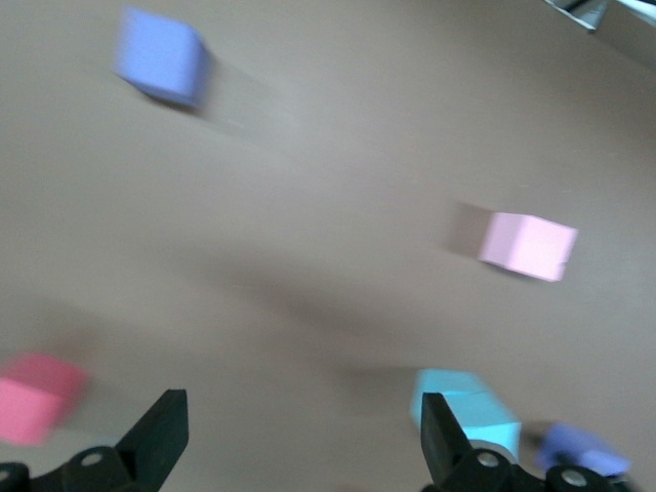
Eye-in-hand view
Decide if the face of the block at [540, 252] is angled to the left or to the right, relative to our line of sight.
To the right
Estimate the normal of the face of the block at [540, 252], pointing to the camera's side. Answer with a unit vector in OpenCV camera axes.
[0.09, 0.15, -0.99]
